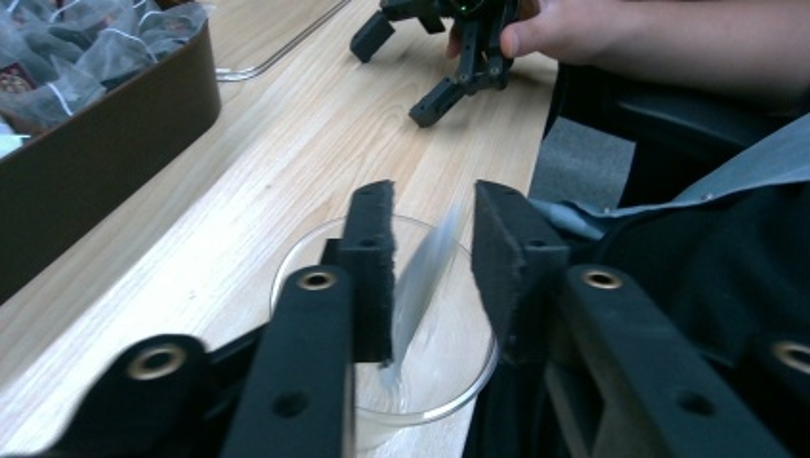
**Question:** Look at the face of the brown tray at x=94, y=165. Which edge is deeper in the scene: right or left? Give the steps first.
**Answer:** Normal (right, down, forward): [0.91, 0.41, -0.07]
Result: right

